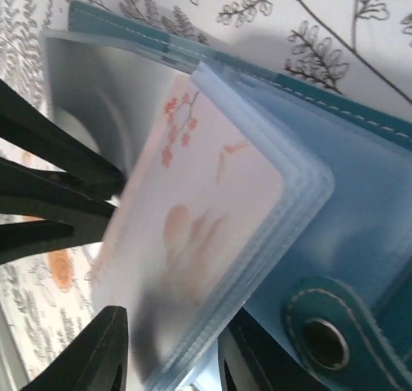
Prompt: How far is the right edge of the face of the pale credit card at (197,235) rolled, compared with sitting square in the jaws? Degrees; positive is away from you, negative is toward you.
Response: -50

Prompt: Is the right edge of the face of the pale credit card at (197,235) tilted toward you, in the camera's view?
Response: Yes

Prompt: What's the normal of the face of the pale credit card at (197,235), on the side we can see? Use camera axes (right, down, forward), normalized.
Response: [-0.72, -0.07, -0.69]

